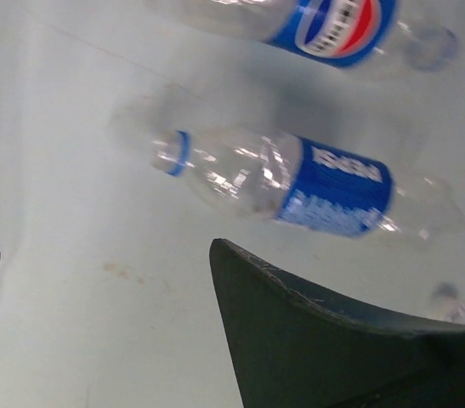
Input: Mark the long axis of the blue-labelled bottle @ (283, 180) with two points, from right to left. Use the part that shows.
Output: (463, 226) and (151, 147)
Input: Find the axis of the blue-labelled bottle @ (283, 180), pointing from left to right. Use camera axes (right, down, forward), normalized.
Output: x=0.88, y=0.22, z=0.41
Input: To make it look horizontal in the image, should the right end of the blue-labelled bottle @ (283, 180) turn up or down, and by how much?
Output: Turn it 14 degrees up.
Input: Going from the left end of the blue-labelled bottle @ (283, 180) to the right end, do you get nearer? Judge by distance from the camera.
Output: No.
